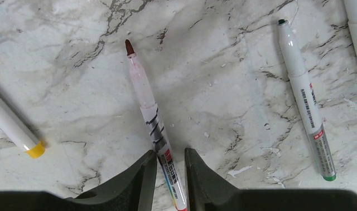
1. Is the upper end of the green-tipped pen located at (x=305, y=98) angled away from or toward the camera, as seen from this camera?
Toward.
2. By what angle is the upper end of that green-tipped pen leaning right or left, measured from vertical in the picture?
17 degrees left.
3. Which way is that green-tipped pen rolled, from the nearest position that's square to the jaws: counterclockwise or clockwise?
Counterclockwise.
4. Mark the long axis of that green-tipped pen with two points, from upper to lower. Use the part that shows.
(x=280, y=19) and (x=331, y=181)
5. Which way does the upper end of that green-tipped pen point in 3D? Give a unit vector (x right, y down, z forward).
x=-0.52, y=-0.76, z=-0.40
